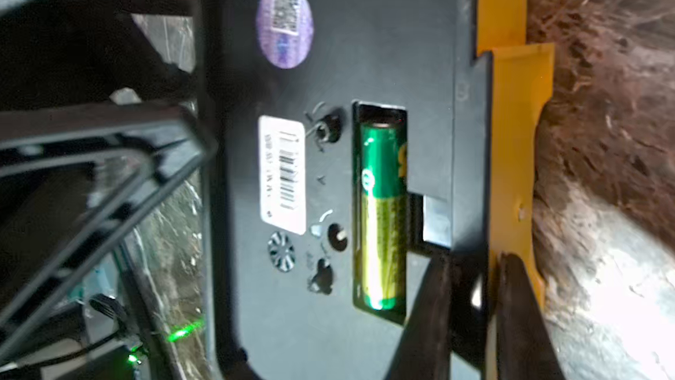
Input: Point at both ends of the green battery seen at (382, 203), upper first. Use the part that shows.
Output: (381, 111) and (383, 310)
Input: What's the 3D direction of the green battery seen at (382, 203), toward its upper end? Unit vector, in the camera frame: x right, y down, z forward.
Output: (-0.06, -0.94, -0.34)
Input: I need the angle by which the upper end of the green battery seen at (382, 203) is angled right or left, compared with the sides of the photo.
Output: 1° left.
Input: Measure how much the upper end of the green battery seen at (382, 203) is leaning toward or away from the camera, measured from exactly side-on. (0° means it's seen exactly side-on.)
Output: 23° toward the camera.
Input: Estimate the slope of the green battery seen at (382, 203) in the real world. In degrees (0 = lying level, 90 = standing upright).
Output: 1°.
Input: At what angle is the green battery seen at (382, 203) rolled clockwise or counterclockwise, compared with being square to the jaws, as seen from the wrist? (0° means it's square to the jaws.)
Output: 0°.
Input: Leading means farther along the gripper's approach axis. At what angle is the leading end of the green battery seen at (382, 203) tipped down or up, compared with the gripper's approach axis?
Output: 66° up.
